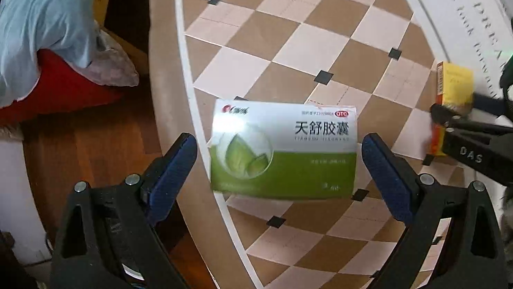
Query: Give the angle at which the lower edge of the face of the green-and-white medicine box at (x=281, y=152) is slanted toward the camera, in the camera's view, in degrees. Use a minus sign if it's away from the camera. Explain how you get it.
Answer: Normal (right, down, forward): x=-0.11, y=0.05, z=-0.99
Result: -5
